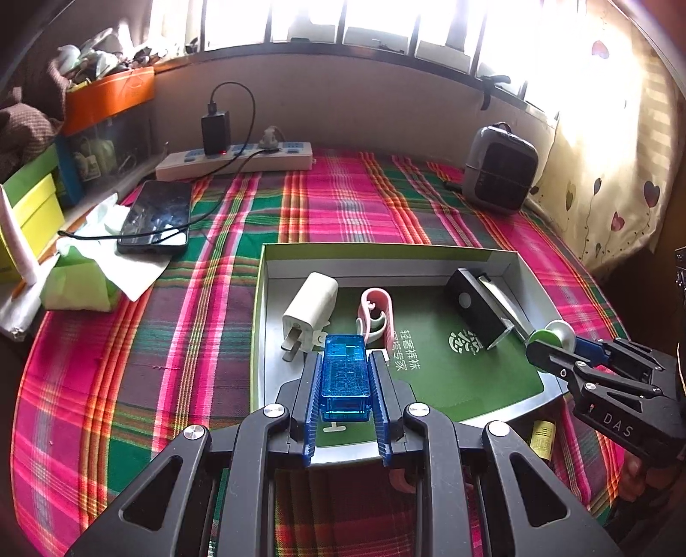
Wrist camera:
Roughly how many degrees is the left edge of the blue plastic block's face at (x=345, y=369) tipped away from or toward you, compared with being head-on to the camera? Away by 5°.
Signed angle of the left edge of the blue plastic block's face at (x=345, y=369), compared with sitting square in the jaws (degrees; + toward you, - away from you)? -5
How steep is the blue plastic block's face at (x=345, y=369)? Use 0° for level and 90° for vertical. 23°.
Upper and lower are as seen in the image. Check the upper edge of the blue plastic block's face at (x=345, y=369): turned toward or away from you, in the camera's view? Away.
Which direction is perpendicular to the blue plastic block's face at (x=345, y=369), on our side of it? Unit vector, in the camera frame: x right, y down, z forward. x=-0.07, y=-0.91, z=-0.42
